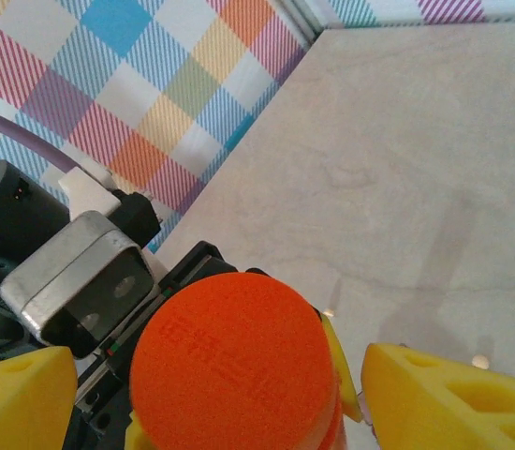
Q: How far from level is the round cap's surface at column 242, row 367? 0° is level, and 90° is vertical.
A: 32 deg
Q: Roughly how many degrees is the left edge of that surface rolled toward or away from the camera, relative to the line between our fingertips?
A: 10 deg away
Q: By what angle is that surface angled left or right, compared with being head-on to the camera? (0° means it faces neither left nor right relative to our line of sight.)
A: 7 deg left
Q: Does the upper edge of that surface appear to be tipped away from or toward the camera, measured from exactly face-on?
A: Away
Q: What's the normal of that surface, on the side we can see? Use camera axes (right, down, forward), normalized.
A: (-0.09, -0.65, -0.76)
